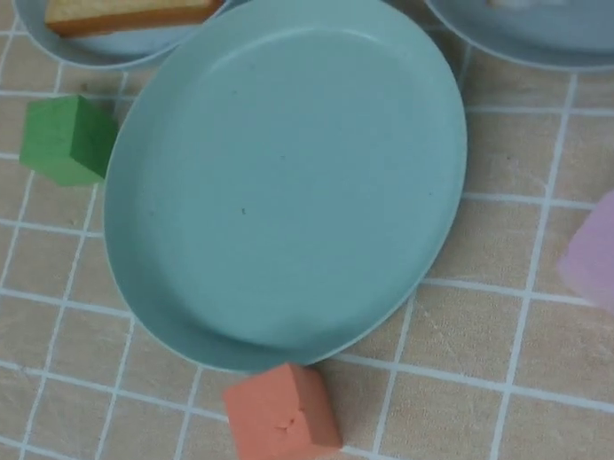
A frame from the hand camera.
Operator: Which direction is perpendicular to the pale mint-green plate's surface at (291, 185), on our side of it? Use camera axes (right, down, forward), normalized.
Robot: (-0.42, -0.30, -0.86)
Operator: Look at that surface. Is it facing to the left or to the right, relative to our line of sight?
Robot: To the left
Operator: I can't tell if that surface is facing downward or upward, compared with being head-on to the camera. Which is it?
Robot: Upward
